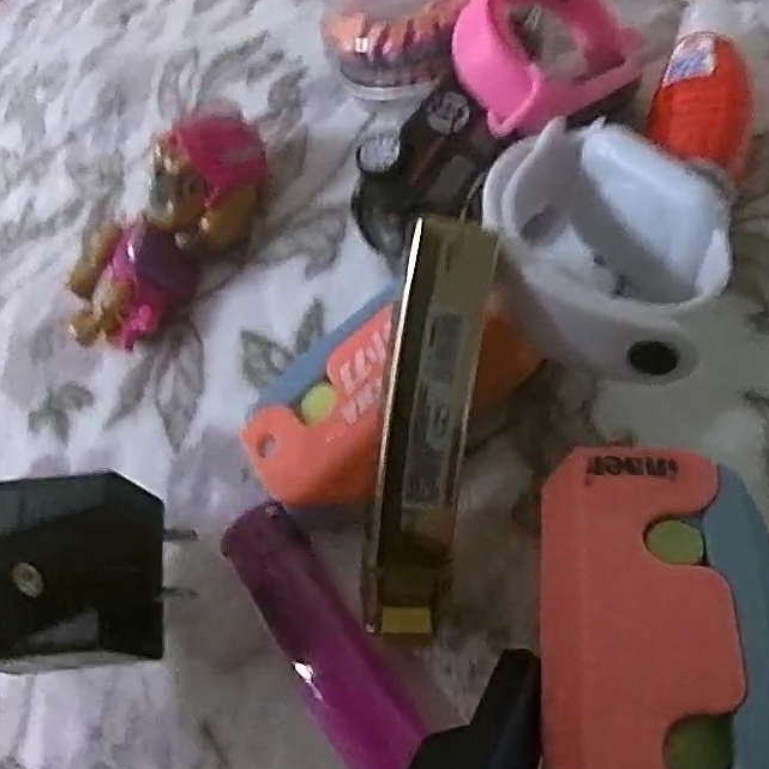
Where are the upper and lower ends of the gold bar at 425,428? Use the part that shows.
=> 465,218 and 398,639
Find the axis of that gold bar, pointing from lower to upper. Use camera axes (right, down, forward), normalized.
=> (0.15, -0.98, -0.12)
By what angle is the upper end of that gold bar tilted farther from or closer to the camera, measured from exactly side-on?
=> 11° closer.
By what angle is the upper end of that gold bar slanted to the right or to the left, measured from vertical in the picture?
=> 9° right.
